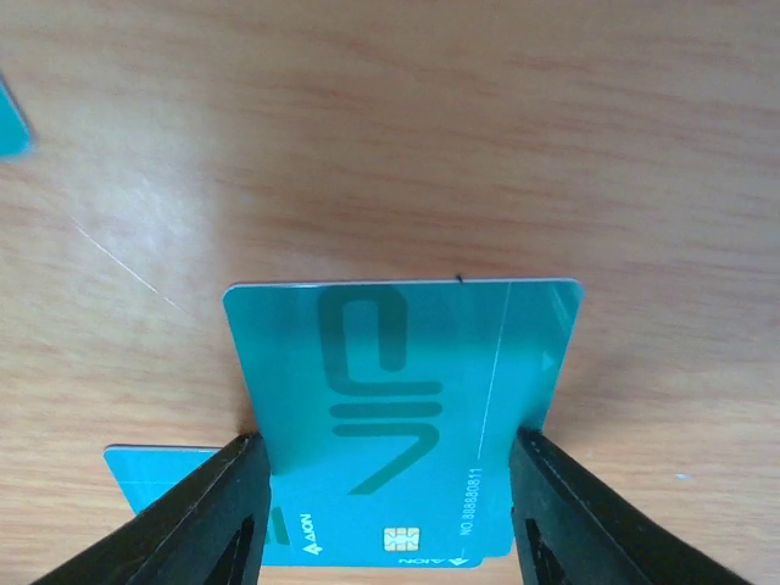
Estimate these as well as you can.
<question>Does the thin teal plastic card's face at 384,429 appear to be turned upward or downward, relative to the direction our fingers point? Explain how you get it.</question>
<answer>Normal (right, down, forward): x=0.02, y=0.60, z=-0.80
Fingers: x=0.00, y=-0.44, z=0.90
Result: downward</answer>
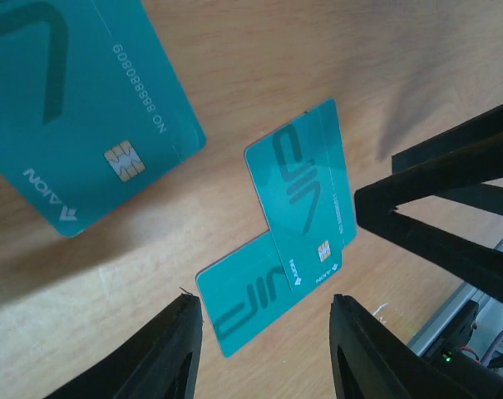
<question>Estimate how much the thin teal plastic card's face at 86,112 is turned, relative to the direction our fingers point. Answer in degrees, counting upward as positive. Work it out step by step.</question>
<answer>Normal (right, down, forward): x=0.59, y=0.30, z=-0.75
Fingers: x=0.05, y=-0.44, z=0.90
Result: 4</answer>
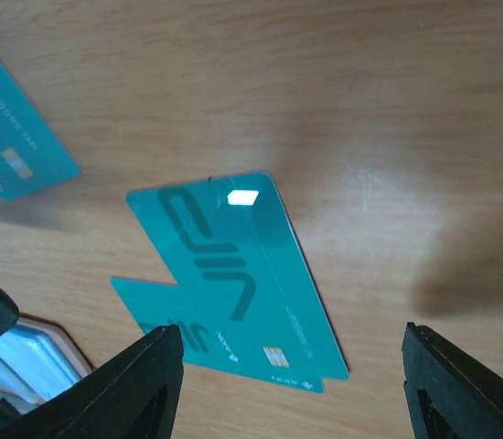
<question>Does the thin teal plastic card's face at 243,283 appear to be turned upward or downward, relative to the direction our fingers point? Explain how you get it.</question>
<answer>Normal (right, down, forward): x=-0.42, y=0.58, z=-0.70
Fingers: x=0.10, y=-0.44, z=0.89
Result: downward</answer>
